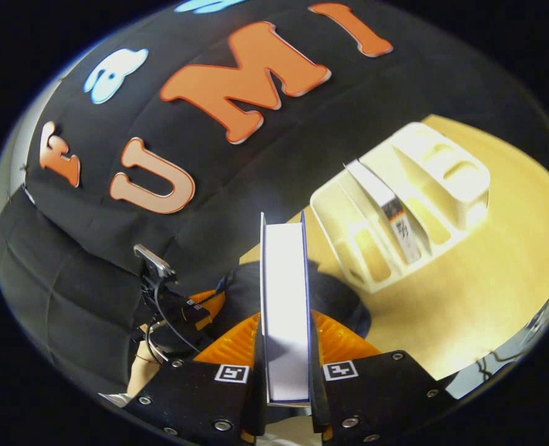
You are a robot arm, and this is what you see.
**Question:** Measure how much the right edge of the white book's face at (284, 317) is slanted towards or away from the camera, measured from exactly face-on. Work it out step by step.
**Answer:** Normal (right, down, forward): (-0.09, -0.50, -0.86)
Result: 3 degrees towards the camera

